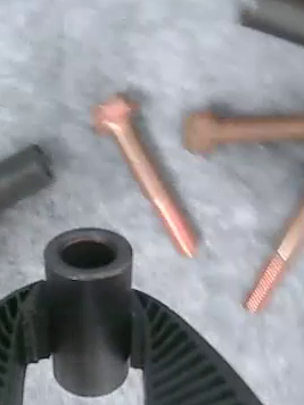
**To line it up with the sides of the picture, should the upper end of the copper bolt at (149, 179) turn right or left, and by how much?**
Turn it 30 deg right

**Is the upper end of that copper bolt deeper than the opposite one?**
No

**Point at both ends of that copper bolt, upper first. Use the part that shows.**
(105, 101) and (193, 255)

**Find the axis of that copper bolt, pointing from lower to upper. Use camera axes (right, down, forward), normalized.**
[-0.48, -0.82, -0.31]

